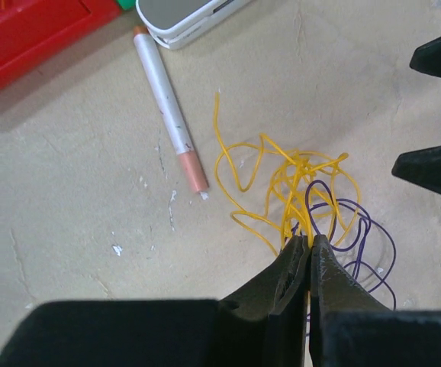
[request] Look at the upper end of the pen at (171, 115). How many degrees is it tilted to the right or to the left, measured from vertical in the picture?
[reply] 21° to the left
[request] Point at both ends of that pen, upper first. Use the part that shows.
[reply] (137, 26) and (201, 191)
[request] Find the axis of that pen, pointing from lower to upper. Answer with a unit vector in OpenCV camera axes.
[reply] [-0.34, -0.94, -0.03]
